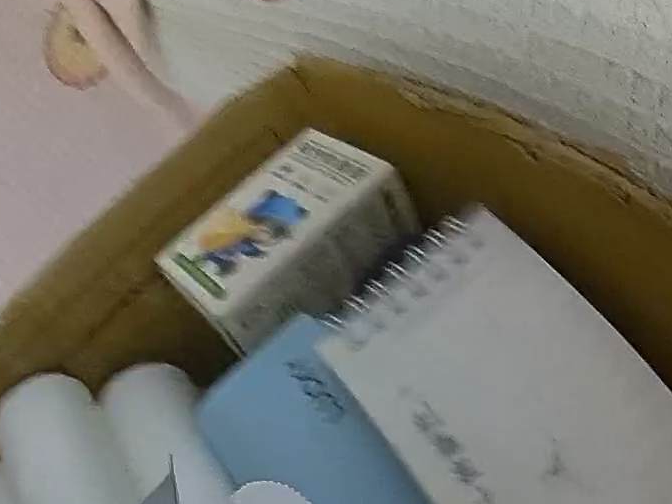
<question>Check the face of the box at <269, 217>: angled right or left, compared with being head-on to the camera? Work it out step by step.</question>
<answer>Normal (right, down, forward): [-0.32, -0.66, -0.68]
Result: left</answer>
